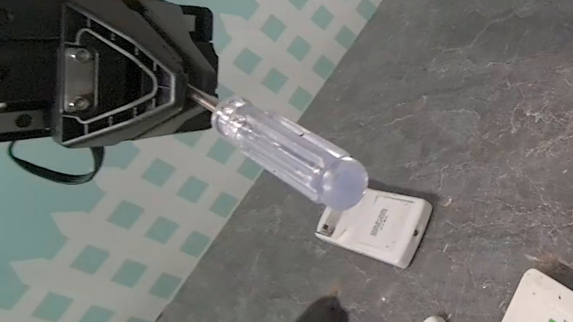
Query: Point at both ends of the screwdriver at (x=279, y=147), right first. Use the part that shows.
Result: (x=362, y=196) and (x=187, y=92)
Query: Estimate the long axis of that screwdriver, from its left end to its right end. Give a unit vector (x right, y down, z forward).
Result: x=0.54, y=0.35, z=-0.76
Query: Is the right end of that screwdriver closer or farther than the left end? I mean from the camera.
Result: closer
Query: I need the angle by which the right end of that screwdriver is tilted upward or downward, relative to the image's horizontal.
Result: 31 degrees down
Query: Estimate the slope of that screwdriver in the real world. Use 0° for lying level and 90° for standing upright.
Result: 17 degrees
